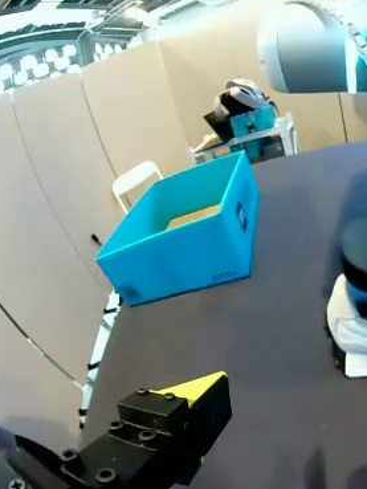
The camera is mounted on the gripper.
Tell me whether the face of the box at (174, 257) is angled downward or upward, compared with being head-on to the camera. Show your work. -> Normal (right, down, forward): [-0.23, 0.58, -0.78]
Result: down
